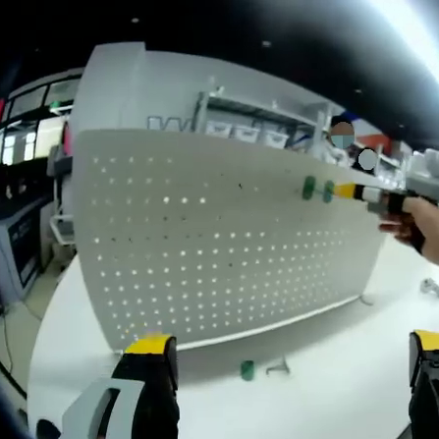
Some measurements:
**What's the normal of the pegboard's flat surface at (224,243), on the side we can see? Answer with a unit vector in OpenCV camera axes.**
x=0.29, y=0.29, z=-0.91

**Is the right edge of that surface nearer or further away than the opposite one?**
Further away.

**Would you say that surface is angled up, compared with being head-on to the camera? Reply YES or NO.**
NO

